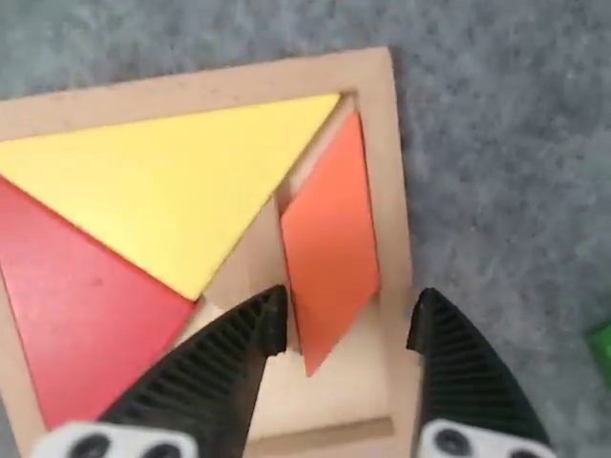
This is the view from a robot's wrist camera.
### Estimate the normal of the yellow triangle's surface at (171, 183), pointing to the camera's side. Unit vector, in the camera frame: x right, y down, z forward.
[0.05, 0.17, -0.98]

